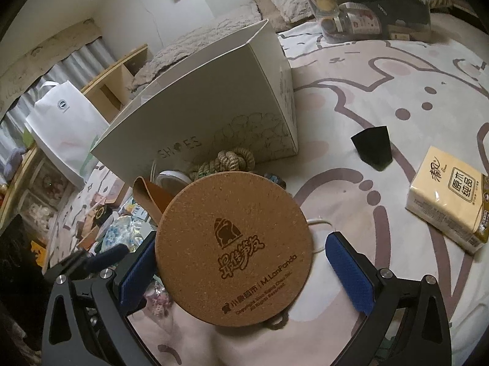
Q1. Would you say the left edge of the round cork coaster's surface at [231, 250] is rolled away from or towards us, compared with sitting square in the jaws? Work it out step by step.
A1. Normal (right, down, forward): (0.25, -0.24, -0.94)
Line between the fingertips: (1.00, 0.00, -0.01)
Result: Towards.

